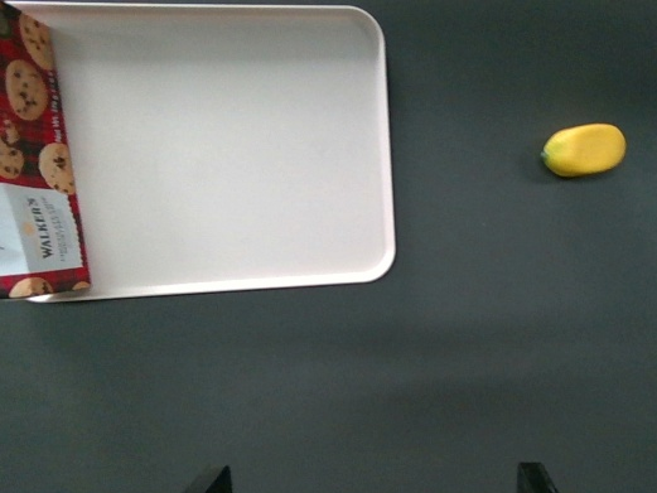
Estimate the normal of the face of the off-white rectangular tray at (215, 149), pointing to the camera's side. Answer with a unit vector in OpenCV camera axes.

x=-0.03, y=0.02, z=-1.00

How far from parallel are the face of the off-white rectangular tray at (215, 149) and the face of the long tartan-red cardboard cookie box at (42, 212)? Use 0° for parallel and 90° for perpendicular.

85 degrees.

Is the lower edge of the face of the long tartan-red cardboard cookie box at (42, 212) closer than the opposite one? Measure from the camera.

Yes.

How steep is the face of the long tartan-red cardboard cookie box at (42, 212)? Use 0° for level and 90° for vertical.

85 degrees.

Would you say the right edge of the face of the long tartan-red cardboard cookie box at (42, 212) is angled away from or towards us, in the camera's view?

Away from us.

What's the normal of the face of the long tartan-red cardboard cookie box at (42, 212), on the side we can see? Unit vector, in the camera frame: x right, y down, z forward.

x=0.99, y=-0.10, z=-0.12

